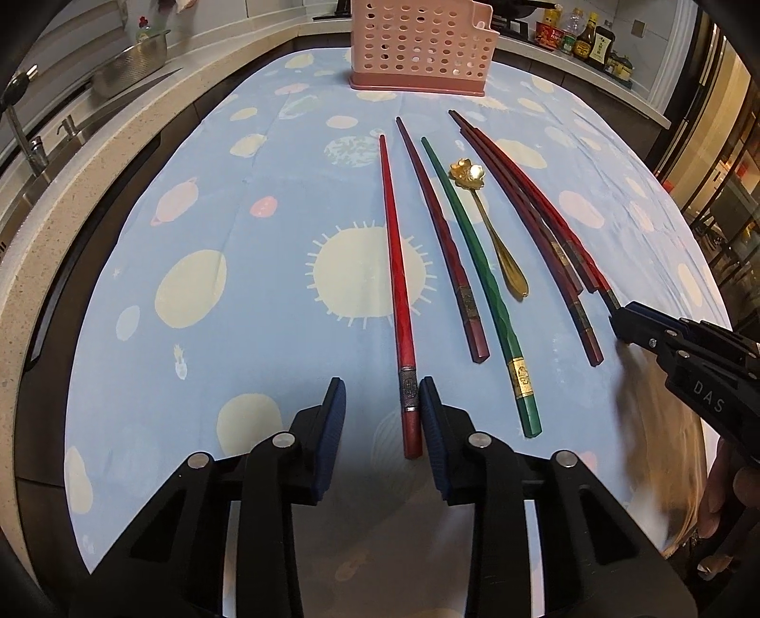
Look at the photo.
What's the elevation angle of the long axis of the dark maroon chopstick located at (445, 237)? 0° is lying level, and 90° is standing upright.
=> 1°
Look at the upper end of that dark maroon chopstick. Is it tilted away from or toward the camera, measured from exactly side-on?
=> away
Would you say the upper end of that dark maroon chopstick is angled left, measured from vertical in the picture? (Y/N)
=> Y
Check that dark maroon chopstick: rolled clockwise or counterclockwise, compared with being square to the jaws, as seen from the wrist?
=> counterclockwise
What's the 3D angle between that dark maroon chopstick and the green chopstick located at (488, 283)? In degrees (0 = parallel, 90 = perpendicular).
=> 1°
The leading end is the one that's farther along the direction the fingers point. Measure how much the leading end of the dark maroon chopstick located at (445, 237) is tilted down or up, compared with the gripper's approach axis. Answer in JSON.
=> {"direction": "up", "degrees": 46}
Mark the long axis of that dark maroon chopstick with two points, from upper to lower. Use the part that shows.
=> (397, 117) and (482, 362)
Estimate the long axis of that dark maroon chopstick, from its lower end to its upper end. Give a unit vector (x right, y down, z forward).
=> [-0.13, -0.87, 0.47]
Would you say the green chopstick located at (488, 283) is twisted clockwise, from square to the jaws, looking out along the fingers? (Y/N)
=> N
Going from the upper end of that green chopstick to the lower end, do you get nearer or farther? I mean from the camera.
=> nearer
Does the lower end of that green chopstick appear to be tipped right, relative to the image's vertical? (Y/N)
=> Y
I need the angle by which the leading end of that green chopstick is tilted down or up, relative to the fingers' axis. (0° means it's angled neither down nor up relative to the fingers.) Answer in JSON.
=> {"direction": "up", "degrees": 47}
